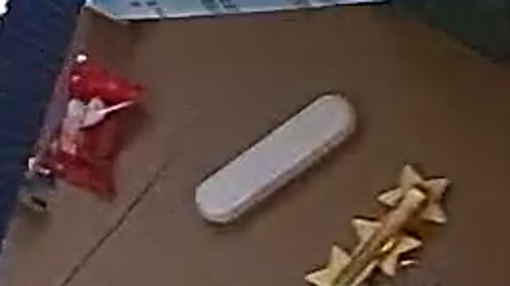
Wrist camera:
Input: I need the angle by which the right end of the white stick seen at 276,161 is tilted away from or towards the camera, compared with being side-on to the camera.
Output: towards the camera by 5 degrees
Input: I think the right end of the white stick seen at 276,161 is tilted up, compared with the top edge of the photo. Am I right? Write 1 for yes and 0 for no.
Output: 1
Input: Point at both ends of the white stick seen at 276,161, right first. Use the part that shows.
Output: 353,104 and 199,215
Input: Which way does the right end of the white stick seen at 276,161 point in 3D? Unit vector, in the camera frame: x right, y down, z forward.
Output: [0.80, -0.59, -0.09]
